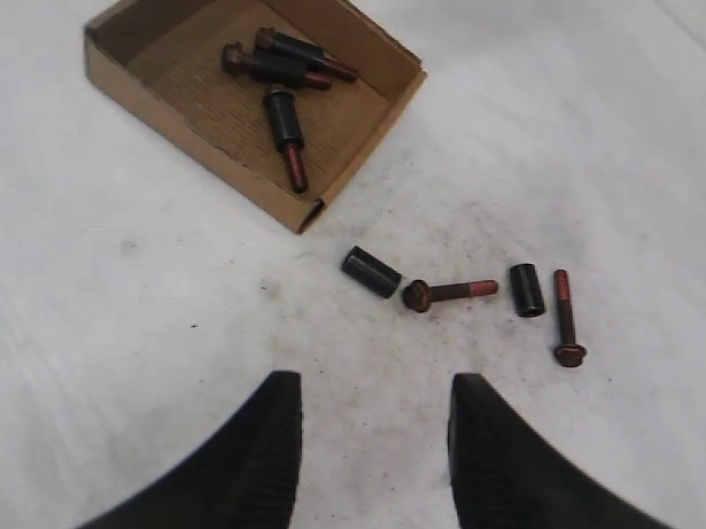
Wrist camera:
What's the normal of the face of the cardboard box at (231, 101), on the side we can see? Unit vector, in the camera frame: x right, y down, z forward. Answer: (0.39, -0.41, -0.83)
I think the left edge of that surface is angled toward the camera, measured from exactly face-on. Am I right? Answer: yes
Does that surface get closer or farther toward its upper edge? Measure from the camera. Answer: farther
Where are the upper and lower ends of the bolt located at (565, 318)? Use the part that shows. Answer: (559, 270) and (572, 367)
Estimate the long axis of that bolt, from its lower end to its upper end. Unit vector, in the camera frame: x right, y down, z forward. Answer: (0.13, -0.78, 0.61)
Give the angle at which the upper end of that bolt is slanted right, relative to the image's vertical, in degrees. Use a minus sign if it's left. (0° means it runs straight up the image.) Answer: -8
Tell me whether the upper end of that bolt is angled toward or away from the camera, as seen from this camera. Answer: away
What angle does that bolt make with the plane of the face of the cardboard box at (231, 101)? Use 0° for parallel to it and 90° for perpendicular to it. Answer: 8 degrees
